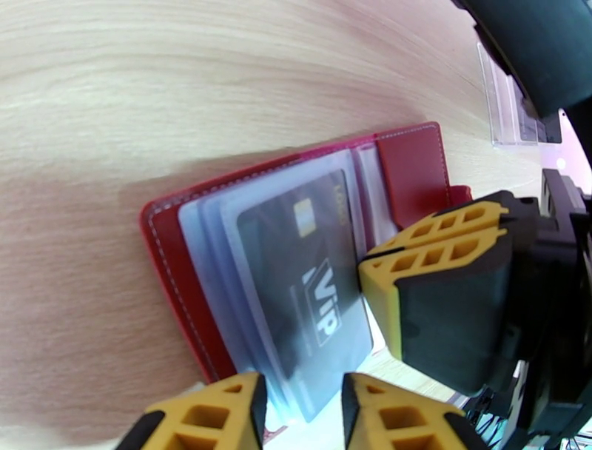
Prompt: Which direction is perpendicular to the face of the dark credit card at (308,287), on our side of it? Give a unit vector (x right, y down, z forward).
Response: (0.69, 0.01, -0.72)

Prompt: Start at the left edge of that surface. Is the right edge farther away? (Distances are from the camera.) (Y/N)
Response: Y

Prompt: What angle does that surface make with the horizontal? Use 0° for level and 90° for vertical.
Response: 9°

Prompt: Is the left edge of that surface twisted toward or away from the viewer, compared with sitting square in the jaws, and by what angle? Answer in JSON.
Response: {"direction": "toward", "degrees": 44}

